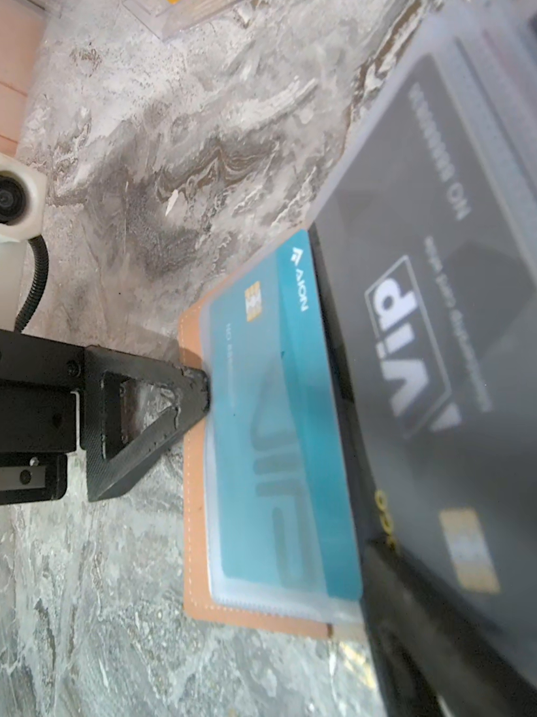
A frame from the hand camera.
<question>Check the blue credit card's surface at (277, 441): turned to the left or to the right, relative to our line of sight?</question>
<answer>Left</answer>
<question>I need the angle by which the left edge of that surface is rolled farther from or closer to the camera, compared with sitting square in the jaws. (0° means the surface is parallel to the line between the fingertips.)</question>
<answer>Farther by 61 deg</answer>
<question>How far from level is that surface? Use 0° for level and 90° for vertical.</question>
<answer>5 deg</answer>
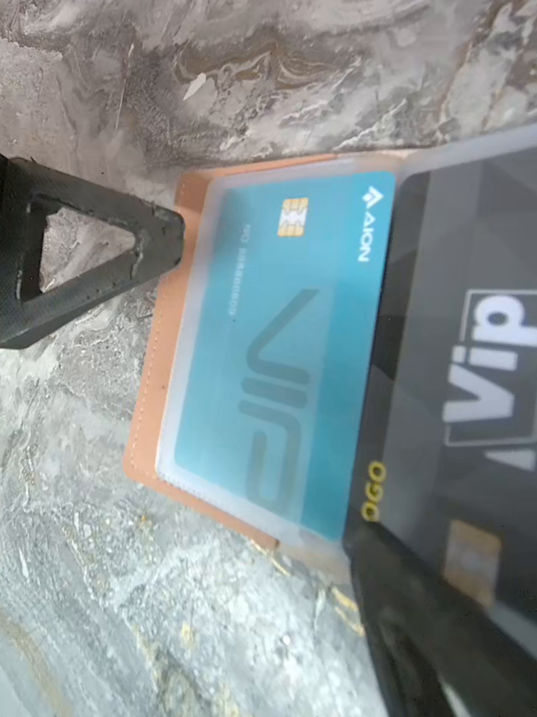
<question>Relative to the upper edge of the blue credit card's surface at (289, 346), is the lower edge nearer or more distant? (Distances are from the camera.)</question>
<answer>Nearer</answer>
